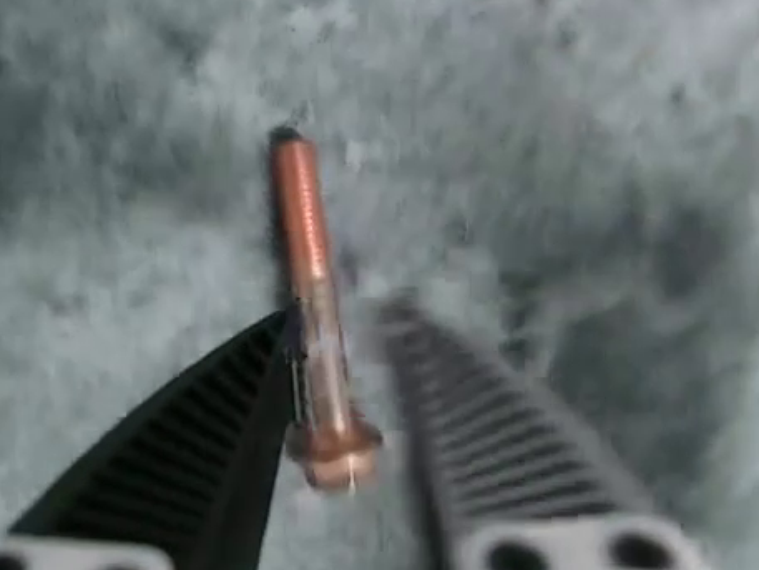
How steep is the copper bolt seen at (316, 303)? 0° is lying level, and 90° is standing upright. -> 6°.
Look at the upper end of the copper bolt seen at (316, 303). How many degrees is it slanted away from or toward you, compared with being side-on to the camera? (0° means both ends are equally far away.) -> 5° toward me.
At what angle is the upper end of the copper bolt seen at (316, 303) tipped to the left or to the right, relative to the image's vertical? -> 9° to the left.
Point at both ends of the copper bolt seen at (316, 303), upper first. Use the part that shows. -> (289, 127) and (345, 490)
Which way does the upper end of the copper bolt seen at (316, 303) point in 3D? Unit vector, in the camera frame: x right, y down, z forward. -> [-0.15, -0.99, -0.08]
